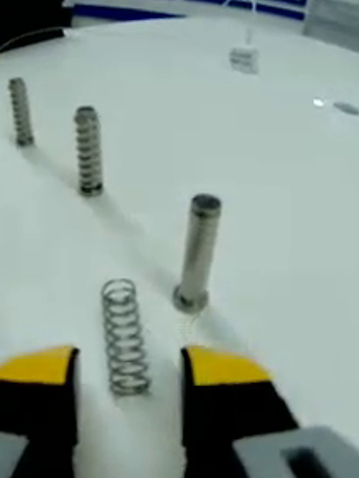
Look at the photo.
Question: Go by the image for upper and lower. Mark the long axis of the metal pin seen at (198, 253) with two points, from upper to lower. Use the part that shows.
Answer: (206, 194) and (190, 312)

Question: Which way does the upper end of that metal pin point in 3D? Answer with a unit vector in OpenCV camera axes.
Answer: x=0.05, y=-0.73, z=-0.69

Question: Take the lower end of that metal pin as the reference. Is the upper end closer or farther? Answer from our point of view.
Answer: closer

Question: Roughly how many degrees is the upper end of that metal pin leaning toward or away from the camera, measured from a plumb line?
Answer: 1 degree toward the camera

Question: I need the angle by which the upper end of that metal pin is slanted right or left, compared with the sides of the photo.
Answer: 8 degrees right

